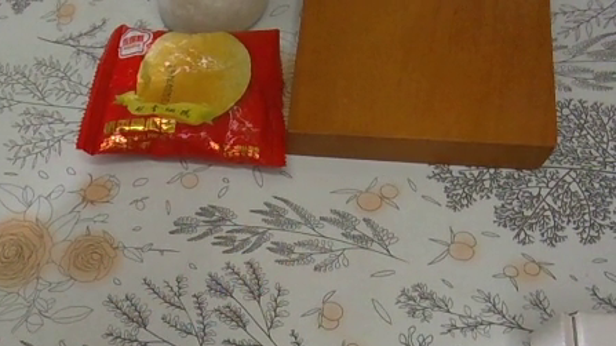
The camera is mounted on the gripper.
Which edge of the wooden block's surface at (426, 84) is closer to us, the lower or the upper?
The lower edge.
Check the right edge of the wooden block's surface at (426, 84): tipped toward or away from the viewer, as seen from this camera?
Away from the viewer.
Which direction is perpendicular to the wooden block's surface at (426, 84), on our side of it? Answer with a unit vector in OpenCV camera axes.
x=0.07, y=-0.56, z=-0.82
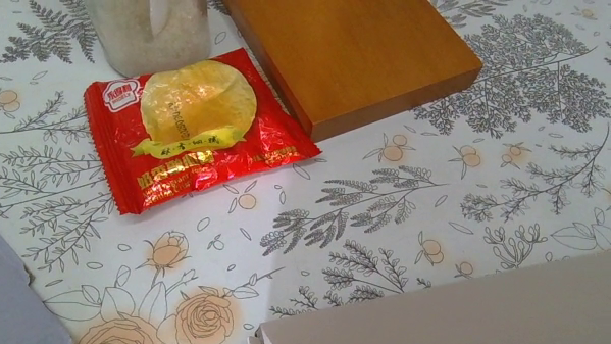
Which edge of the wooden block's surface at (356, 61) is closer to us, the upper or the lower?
The lower edge.
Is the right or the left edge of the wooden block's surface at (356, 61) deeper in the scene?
The right edge.
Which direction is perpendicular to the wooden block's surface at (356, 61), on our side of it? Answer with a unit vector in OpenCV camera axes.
x=0.13, y=-0.55, z=-0.83
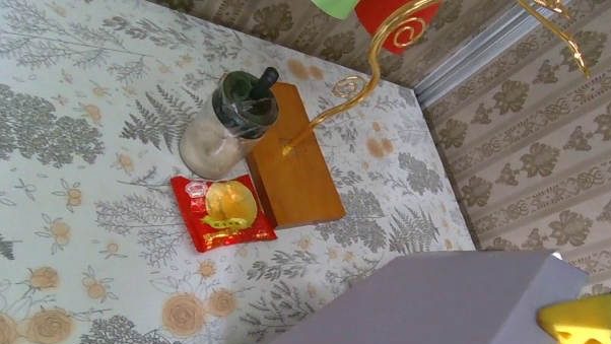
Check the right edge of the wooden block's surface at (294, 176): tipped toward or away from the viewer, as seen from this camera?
Away from the viewer.
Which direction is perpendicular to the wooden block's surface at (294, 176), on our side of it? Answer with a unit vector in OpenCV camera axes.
x=0.58, y=-0.47, z=-0.66
